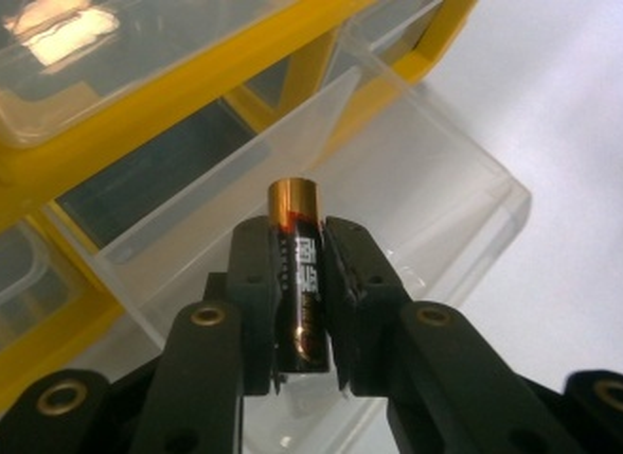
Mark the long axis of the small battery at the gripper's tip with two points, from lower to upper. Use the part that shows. (x=304, y=372) and (x=293, y=178)
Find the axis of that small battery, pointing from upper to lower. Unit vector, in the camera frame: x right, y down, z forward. [0.07, 0.94, -0.33]
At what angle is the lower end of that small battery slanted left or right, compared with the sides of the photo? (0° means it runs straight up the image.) 3 degrees right
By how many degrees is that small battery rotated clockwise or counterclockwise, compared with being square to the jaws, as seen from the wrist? 2 degrees counterclockwise
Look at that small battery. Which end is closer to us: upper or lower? the lower end
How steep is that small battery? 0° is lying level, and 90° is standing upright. 2 degrees
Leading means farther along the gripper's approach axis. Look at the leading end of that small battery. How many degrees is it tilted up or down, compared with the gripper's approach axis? 53 degrees up
